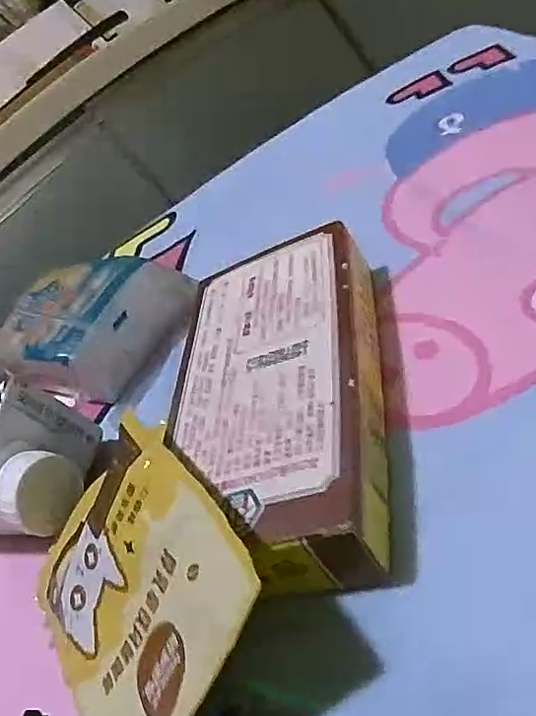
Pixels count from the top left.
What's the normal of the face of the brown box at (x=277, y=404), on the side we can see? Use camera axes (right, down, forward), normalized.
(-0.50, -0.66, -0.56)
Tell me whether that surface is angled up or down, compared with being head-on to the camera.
up
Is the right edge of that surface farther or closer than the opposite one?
closer
